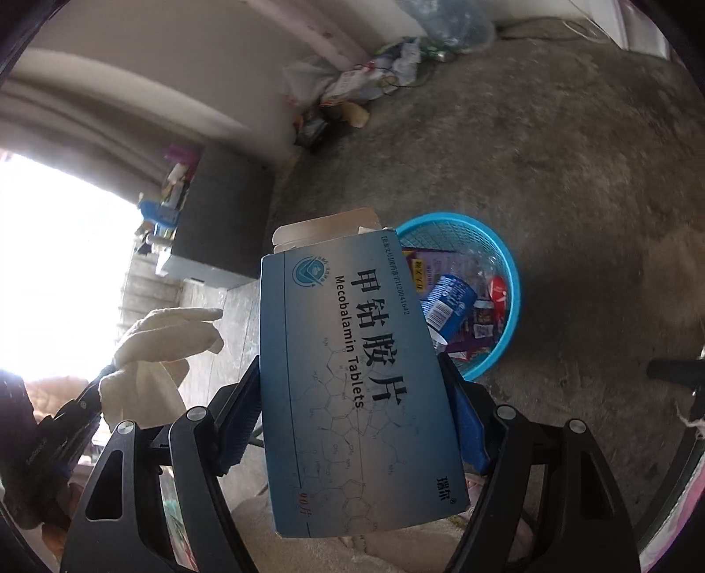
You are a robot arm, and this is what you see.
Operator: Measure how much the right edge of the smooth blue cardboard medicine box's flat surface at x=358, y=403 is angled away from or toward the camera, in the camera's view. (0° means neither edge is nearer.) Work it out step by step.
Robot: Normal (right, down, forward): (-0.12, -0.54, -0.83)
Result: 6° toward
